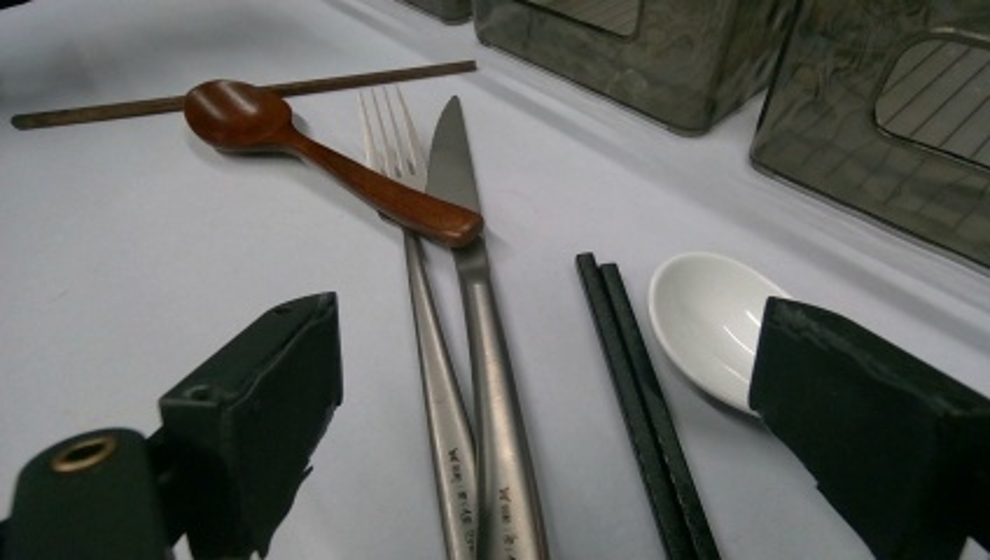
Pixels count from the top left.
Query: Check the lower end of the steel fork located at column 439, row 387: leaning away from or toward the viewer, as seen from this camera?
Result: Toward the viewer
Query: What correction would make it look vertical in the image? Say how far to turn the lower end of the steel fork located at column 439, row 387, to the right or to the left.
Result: Turn it to the left by 11 degrees
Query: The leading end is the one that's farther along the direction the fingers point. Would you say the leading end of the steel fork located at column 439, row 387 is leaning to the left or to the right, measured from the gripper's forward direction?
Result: To the left
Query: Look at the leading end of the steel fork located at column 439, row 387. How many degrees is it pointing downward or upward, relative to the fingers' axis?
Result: Upward by 31 degrees
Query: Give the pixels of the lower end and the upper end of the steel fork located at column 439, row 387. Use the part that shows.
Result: column 474, row 559 and column 409, row 234
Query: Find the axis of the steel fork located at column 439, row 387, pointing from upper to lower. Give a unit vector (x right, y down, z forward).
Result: (0.24, 0.73, -0.64)
